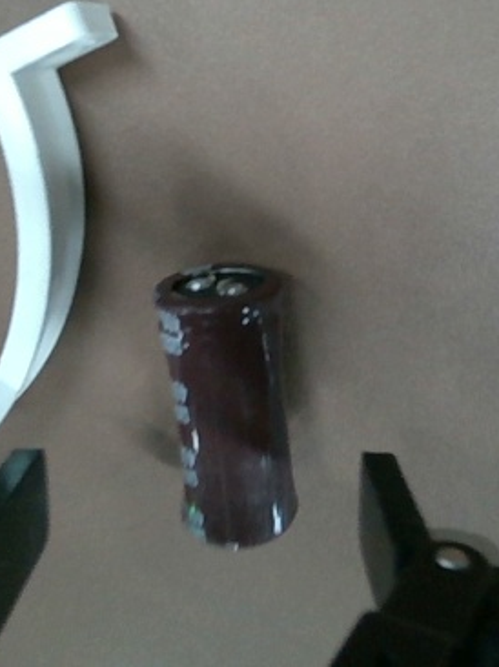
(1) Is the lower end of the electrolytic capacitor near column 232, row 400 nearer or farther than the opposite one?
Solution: farther
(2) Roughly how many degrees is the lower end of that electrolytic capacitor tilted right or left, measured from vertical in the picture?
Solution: right by 4 degrees
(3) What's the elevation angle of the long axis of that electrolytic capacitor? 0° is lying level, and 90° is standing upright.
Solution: 0 degrees
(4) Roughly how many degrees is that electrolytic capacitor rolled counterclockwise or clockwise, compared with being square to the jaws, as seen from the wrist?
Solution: counterclockwise by 2 degrees
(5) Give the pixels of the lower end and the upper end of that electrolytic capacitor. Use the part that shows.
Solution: column 242, row 548 and column 223, row 264
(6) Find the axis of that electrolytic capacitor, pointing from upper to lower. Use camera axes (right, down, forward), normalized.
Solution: [0.05, 0.92, 0.38]
